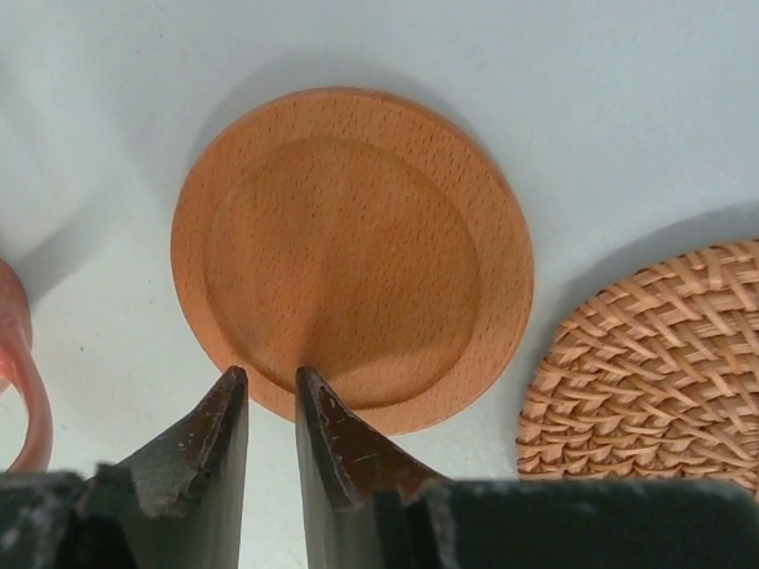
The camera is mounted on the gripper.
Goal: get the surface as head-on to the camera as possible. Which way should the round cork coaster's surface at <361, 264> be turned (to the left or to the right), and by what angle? Turn it 17° right
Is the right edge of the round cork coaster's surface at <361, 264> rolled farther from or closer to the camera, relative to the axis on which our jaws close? Closer
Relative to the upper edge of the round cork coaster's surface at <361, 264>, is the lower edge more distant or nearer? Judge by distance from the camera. More distant
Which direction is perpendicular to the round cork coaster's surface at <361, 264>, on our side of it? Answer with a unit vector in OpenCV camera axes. [-0.25, 0.37, -0.89]
